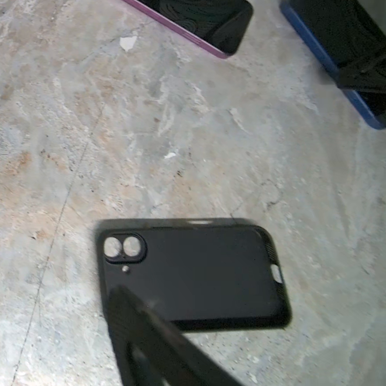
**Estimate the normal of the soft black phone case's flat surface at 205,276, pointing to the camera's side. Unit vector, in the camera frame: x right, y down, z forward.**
[0.62, -0.10, -0.78]

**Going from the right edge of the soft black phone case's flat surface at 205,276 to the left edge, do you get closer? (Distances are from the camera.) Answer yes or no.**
yes

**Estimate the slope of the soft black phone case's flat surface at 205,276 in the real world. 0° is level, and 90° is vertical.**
1 degree

